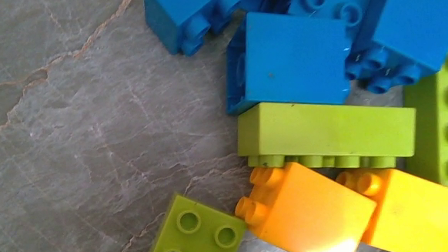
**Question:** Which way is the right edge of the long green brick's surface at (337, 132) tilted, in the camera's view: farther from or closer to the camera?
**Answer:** farther from the camera

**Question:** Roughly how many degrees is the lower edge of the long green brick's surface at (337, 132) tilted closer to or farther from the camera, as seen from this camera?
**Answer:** 5 degrees closer to the camera

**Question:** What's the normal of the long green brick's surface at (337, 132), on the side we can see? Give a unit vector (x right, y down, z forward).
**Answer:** (0.19, -0.11, -0.98)

